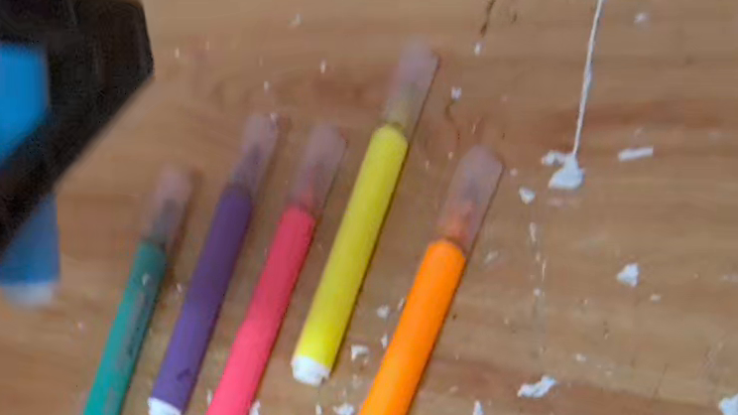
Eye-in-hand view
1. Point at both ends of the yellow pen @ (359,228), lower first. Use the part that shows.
(304,383) and (425,43)
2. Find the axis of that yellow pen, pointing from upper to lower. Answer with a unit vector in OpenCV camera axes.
(-0.29, 0.82, -0.50)
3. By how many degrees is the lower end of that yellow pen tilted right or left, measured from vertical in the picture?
Left by 20°
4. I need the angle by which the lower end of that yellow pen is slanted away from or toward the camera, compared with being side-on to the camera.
Toward by 30°
